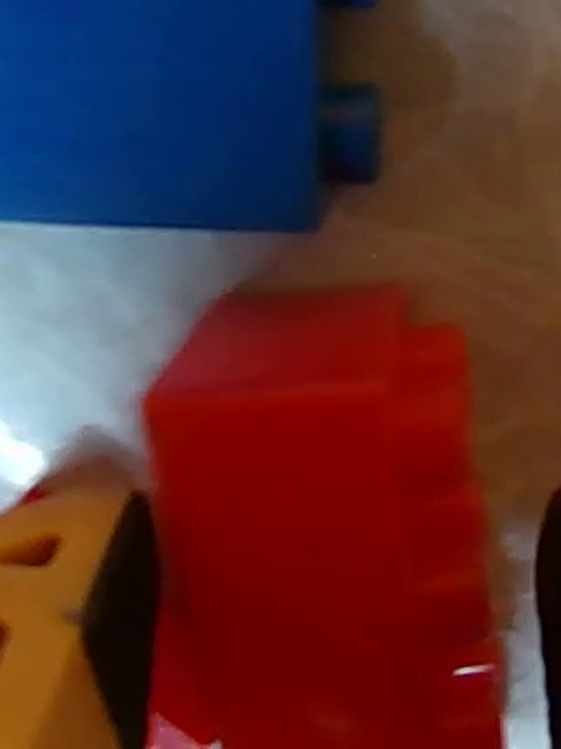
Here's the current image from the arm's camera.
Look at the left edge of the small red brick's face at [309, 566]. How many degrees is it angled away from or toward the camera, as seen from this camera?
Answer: Away from the camera by 5 degrees
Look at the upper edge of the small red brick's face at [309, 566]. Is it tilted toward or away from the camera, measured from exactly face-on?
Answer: Toward the camera
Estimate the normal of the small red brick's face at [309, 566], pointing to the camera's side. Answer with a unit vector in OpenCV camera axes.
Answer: [-0.10, 0.36, -0.93]
